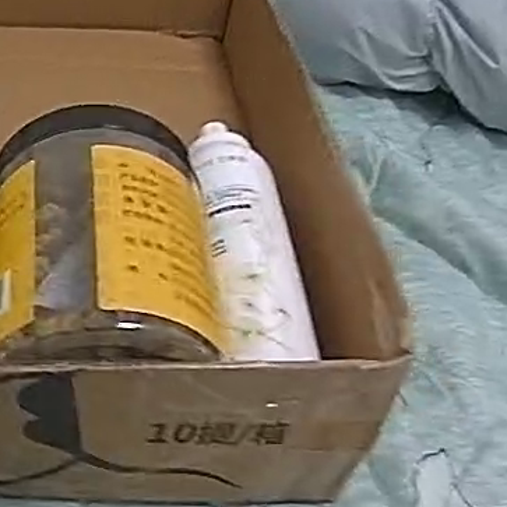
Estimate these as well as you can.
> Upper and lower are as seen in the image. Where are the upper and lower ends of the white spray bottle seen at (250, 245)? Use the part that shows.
(218, 119) and (278, 371)
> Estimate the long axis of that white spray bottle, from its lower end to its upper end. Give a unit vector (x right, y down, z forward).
(-0.16, -0.67, 0.72)
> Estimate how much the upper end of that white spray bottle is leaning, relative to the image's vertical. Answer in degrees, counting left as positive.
13
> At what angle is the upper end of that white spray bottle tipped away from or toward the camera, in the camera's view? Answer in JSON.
{"direction": "away", "degrees": 48}
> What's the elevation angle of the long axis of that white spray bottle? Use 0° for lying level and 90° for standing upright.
2°
